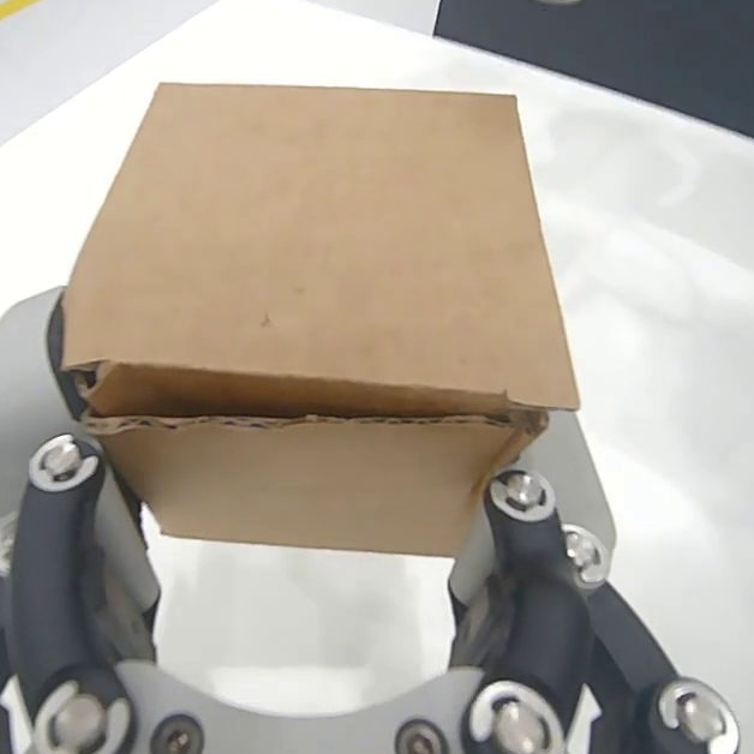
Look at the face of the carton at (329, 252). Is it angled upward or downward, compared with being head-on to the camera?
upward
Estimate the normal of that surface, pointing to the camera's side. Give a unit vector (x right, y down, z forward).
x=0.06, y=-0.56, z=-0.83
